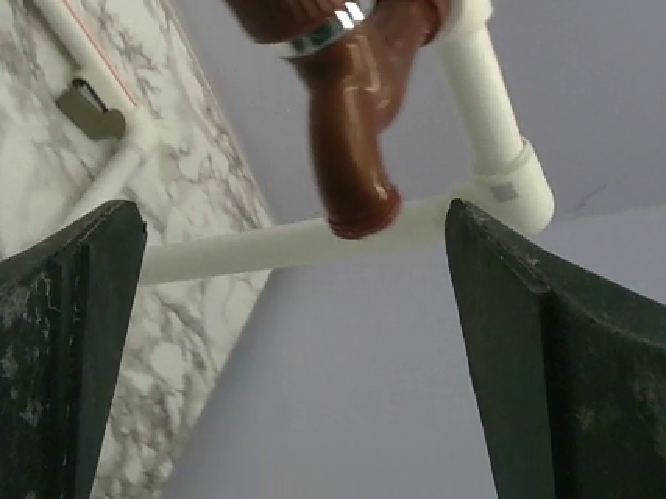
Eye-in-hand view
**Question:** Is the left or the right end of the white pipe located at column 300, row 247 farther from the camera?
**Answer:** left

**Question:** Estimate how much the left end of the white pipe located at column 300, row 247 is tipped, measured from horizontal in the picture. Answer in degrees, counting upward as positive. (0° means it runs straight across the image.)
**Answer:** -7

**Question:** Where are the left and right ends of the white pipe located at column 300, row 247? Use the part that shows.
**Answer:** column 139, row 266 and column 459, row 227

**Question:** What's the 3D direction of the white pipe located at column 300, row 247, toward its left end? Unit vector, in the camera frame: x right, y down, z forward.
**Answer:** (-0.89, 0.10, 0.45)

